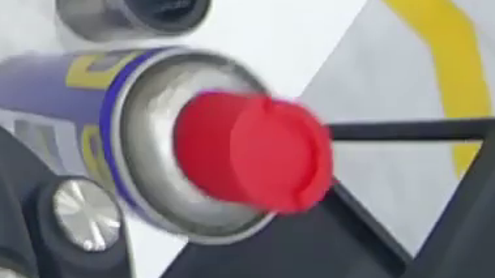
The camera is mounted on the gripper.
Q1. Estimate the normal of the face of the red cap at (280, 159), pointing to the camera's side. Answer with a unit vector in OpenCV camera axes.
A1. x=0.52, y=0.14, z=-0.85

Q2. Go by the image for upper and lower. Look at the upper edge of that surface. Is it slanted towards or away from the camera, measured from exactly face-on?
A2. Towards the camera

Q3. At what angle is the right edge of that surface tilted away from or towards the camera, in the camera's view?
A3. 33° away from the camera

